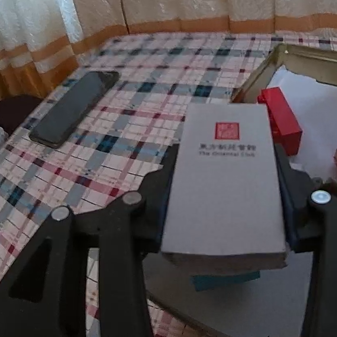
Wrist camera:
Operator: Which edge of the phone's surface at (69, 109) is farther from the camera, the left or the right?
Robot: The left edge.
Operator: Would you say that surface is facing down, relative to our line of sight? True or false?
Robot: False.
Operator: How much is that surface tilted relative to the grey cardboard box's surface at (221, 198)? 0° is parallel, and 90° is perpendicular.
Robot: 5 degrees.
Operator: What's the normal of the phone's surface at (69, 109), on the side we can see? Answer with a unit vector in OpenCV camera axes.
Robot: (-0.22, -0.58, -0.78)
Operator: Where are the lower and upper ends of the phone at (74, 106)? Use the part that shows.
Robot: (38, 148) and (112, 66)
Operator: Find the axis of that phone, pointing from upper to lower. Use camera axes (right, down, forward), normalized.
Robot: (-0.37, 0.79, -0.49)
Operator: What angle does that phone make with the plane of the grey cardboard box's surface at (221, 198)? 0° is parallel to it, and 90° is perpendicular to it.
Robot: 0 degrees.
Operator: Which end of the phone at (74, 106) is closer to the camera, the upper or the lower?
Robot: The lower end.
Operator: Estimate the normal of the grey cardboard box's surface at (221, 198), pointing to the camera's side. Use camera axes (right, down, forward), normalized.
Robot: (-0.14, -0.56, -0.81)
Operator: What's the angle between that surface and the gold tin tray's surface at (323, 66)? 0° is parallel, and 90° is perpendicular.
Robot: 84 degrees.
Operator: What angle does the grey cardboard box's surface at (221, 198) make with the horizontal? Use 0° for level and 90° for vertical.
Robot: 7 degrees.
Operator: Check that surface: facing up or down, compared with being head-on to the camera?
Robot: Up.
